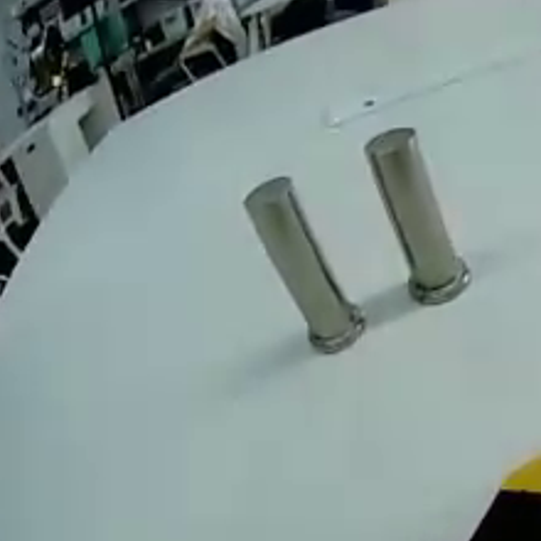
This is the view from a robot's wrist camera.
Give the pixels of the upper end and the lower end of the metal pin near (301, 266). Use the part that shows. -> (263, 183) and (345, 346)
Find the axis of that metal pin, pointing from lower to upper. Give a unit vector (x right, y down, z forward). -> x=-0.44, y=-0.76, z=-0.47
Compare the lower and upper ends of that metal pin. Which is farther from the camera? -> lower
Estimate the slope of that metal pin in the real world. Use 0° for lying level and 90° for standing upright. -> 89 degrees
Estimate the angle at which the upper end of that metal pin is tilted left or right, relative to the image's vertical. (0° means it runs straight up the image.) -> left by 27 degrees
